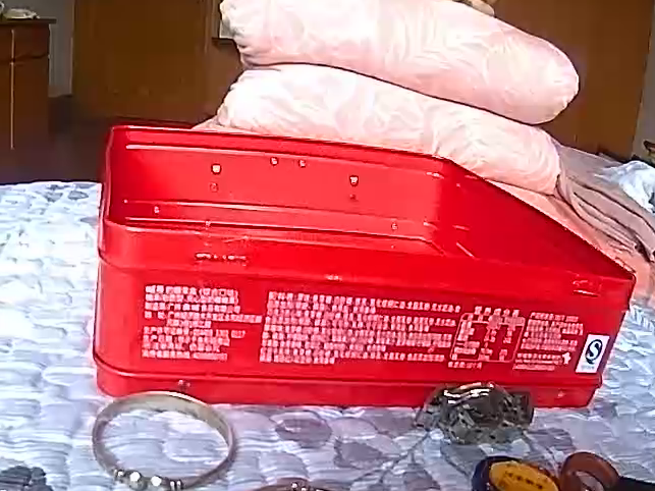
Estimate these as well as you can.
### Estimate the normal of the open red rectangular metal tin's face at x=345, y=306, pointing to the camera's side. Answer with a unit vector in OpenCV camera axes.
(0.29, 0.33, -0.90)

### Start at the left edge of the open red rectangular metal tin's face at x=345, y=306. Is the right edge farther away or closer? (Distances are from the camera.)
farther away

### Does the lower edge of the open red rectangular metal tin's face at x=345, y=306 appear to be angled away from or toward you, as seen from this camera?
away

